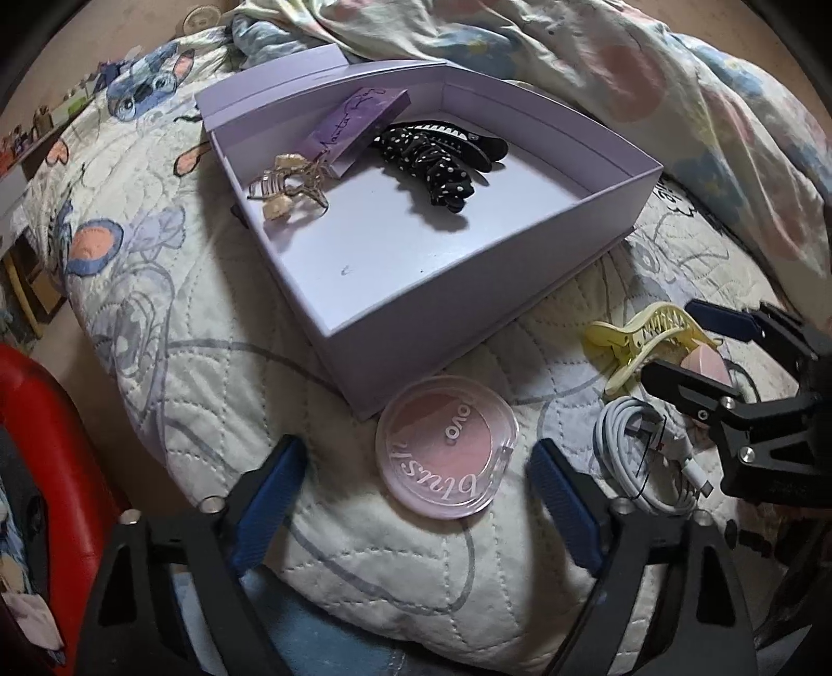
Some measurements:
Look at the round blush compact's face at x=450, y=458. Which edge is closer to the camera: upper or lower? The lower edge.
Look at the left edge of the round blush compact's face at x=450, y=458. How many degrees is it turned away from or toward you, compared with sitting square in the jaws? Toward me by 8°.
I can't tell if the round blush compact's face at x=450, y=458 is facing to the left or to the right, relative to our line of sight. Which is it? To the right.
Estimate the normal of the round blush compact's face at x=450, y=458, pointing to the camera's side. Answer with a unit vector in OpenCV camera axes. (0.15, -0.55, -0.82)
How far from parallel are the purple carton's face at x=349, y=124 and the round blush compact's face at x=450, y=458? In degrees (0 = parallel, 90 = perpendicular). 30°.
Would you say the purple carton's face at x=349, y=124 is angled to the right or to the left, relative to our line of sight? To the left.
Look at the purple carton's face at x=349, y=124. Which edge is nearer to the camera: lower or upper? The lower edge.
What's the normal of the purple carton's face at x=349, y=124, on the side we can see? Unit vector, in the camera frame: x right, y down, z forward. (-0.24, -0.24, -0.94)
